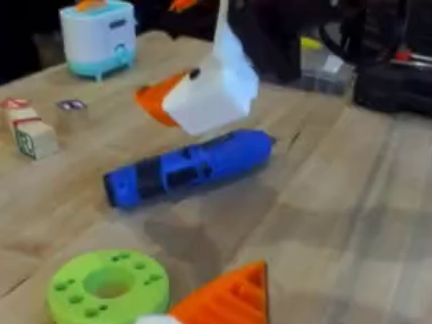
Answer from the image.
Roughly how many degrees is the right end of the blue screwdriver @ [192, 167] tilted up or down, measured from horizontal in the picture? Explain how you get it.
Ends: right [275, 142]; left [105, 194]
Result: 17° up
